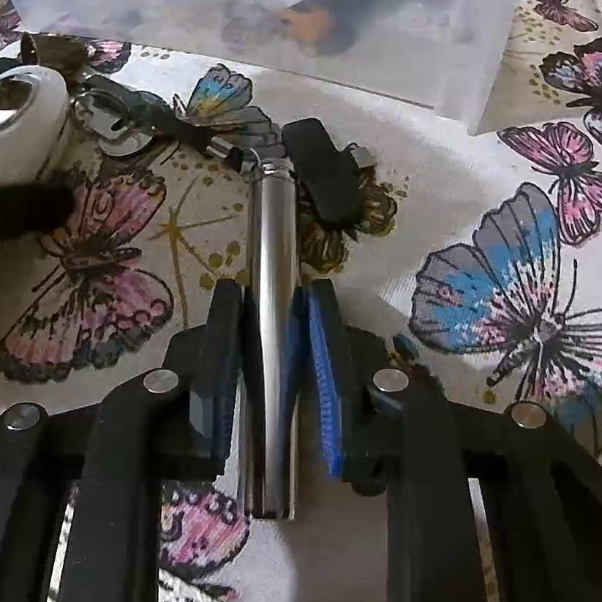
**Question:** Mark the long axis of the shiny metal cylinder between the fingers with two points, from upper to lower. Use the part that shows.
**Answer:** 274,158 and 265,518

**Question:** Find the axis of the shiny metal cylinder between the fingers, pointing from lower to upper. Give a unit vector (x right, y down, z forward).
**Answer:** x=-0.01, y=-0.94, z=0.34

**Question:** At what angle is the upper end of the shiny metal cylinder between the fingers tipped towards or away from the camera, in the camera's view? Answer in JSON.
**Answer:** {"direction": "away", "degrees": 17}

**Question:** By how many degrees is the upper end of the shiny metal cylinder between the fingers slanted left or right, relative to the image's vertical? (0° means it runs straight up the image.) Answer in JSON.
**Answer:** {"direction": "right", "degrees": 1}

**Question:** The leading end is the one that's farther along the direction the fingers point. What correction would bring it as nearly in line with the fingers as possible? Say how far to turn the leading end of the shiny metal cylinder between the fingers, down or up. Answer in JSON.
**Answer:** {"turn": "down", "degrees": 41}

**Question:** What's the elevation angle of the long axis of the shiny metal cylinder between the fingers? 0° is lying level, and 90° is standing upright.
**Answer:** 3°

